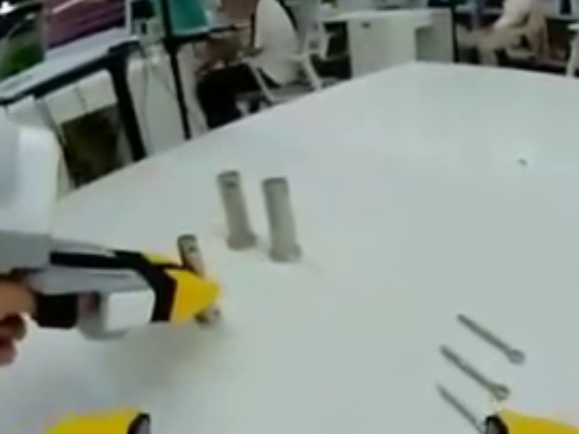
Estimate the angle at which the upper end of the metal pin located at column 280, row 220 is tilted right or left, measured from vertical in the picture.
left by 8°
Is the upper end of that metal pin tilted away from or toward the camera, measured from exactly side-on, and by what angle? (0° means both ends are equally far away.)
toward the camera by 27°
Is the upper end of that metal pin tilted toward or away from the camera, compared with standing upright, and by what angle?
away from the camera by 1°
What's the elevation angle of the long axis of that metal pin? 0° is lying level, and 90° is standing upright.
89°
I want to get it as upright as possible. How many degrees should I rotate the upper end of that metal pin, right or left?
turn it left by 1°
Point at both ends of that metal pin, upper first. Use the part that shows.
column 274, row 177 and column 286, row 262
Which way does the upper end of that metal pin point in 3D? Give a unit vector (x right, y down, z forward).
[-0.12, -0.89, -0.44]
